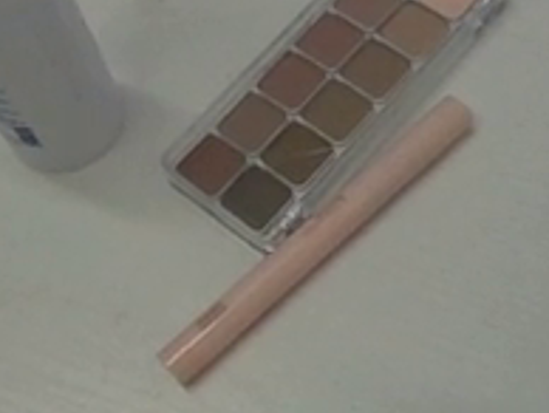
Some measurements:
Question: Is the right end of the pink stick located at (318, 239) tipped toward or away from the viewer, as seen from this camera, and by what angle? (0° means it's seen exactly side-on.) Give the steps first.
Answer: Ends: right (464, 104); left (171, 374)
Axis, left to right (right, down, forward): (0.73, -0.66, 0.20)
Result: away by 13°

